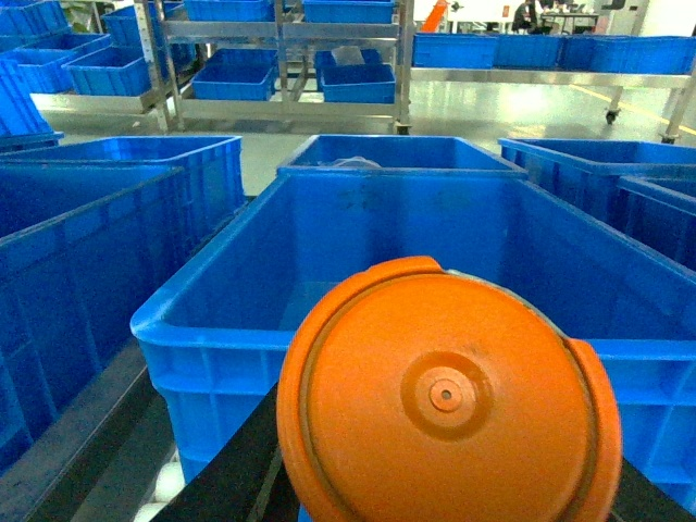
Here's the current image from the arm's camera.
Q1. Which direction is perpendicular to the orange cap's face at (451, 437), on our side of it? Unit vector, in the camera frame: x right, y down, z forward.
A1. x=-0.04, y=-0.26, z=-0.96

